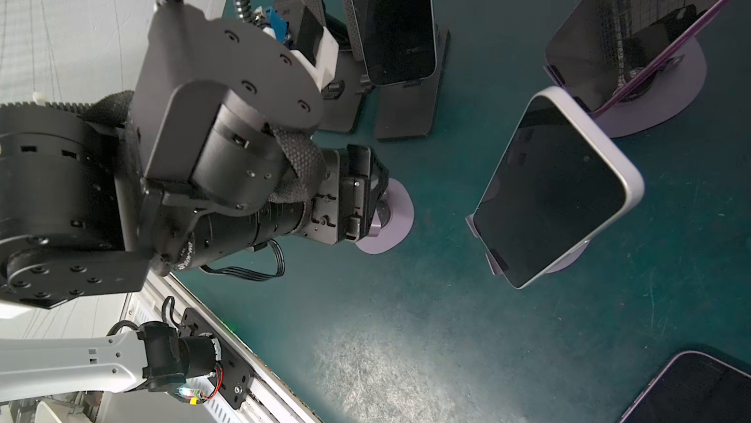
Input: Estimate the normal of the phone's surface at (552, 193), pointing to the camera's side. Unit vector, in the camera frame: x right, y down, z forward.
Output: (-0.90, 0.40, -0.18)
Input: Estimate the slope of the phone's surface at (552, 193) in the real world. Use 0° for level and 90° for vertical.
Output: 65°
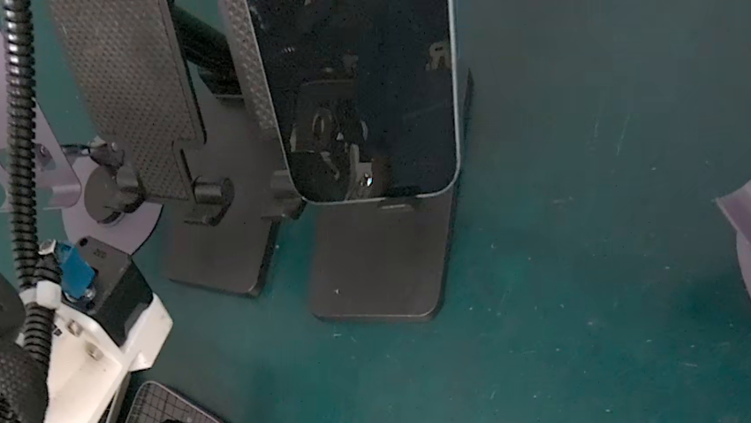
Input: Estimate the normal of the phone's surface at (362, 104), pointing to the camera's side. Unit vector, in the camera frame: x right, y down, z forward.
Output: (-0.27, 0.51, -0.82)
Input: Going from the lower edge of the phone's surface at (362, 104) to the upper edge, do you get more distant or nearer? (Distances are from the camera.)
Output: Nearer
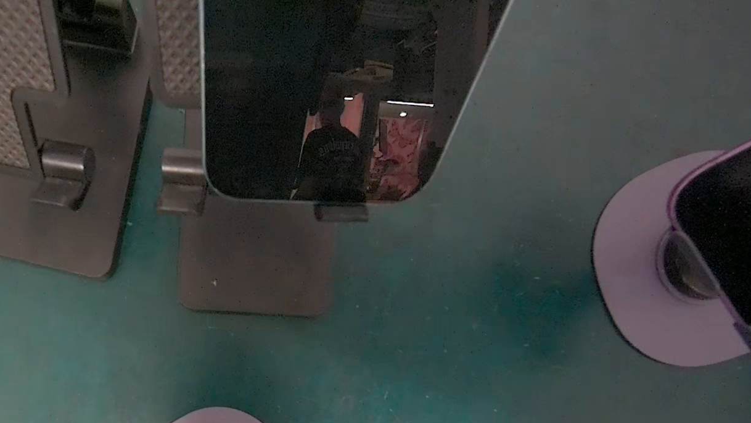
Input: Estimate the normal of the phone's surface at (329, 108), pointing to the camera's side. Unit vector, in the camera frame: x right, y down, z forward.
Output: (0.18, 0.61, -0.77)
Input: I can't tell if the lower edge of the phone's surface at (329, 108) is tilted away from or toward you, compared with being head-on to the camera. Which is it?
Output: Away
